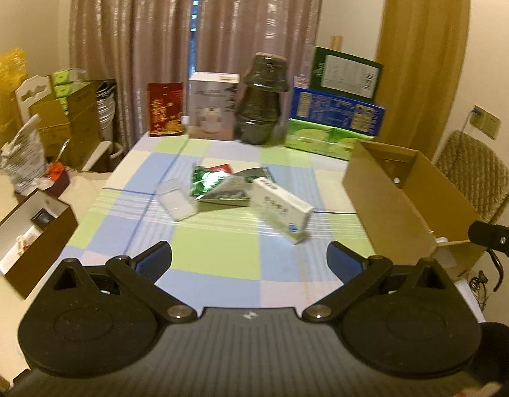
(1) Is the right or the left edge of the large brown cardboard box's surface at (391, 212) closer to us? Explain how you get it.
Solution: Normal (right, down, forward): (-1.00, -0.04, -0.09)
Result: Right.
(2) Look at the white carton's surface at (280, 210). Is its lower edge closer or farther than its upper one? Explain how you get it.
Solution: Normal (right, down, forward): (-0.69, 0.30, -0.66)
Result: Farther.
